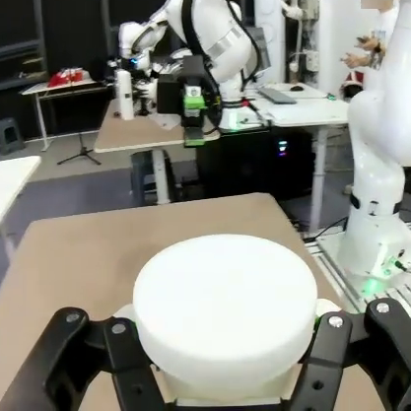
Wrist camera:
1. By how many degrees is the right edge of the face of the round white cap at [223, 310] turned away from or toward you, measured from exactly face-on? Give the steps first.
Normal (right, down, forward): (-0.10, -0.80, -0.59)
Result: Toward by 6°.
